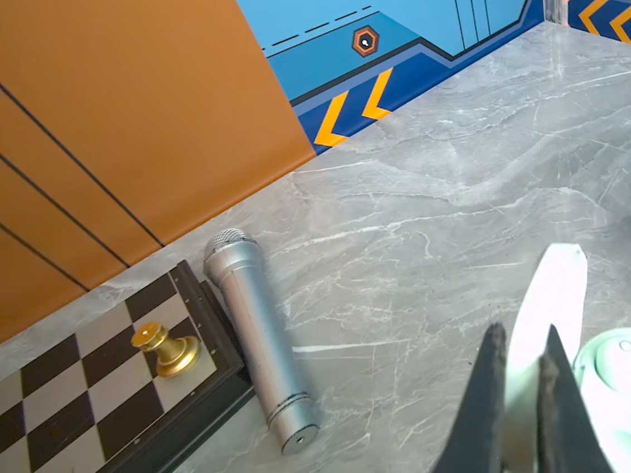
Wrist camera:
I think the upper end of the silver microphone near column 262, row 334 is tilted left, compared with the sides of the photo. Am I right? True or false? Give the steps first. Ends: upper column 225, row 229; lower column 302, row 449
Result: true
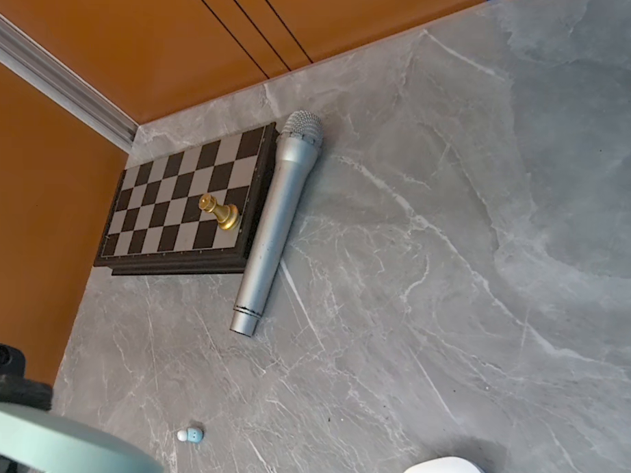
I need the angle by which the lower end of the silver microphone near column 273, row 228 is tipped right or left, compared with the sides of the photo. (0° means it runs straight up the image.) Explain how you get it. Ends: lower column 241, row 333; upper column 309, row 112
Result: left by 17°
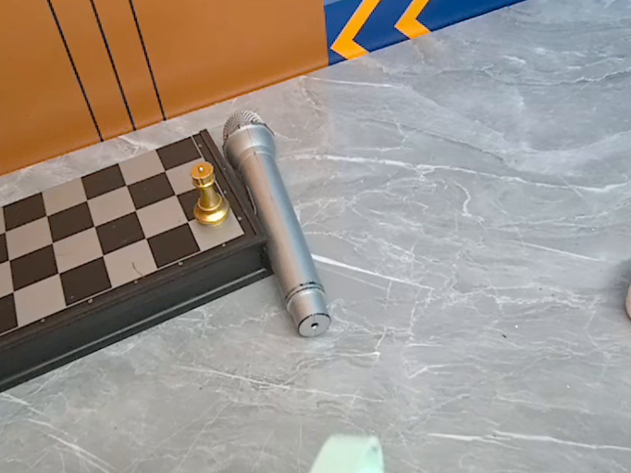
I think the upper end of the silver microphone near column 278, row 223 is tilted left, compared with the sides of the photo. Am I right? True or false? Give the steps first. Ends: upper column 239, row 111; lower column 317, row 334
Result: true
